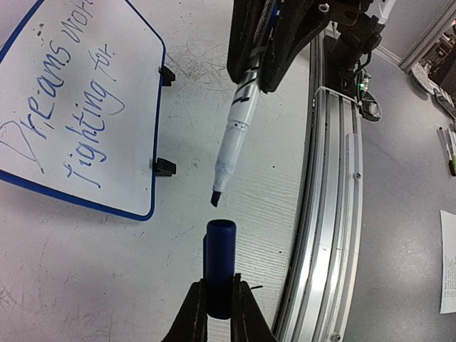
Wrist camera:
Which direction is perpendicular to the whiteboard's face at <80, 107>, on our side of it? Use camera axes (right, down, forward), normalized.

x=0.93, y=-0.22, z=-0.30

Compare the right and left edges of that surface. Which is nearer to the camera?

The left edge.

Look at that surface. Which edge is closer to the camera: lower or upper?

The lower edge.

